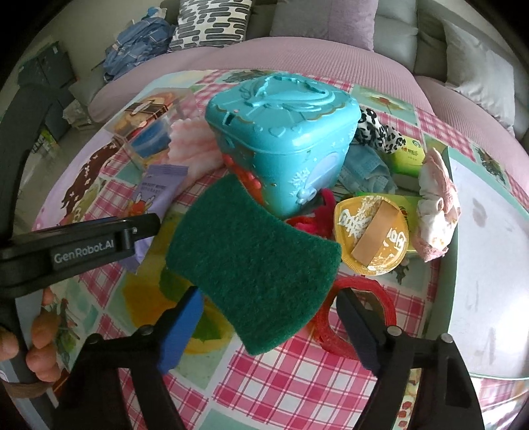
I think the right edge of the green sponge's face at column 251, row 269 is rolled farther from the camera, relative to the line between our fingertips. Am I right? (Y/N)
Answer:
N
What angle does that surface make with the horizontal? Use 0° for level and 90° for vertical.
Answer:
11 degrees
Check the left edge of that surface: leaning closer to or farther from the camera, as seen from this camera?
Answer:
farther
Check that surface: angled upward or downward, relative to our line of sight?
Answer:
up
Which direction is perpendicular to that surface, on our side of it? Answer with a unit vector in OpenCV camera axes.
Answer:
[-0.27, -0.44, -0.86]
